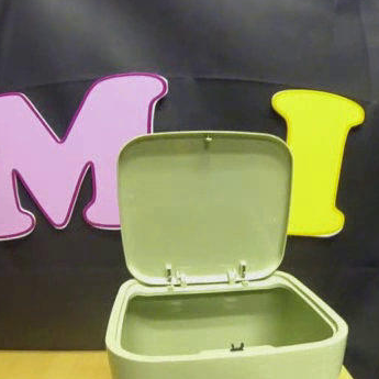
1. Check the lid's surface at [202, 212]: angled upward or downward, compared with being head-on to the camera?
downward
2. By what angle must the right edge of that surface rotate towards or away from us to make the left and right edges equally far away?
turn it 7° towards us
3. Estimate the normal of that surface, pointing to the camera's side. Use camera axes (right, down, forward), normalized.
[0.09, 0.18, -0.98]
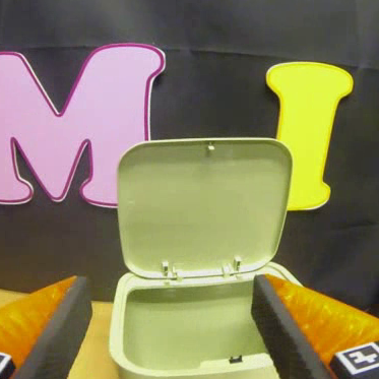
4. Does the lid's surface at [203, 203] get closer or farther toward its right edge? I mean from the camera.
farther
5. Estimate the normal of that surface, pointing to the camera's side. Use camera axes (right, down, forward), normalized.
[0.14, 0.40, -0.90]
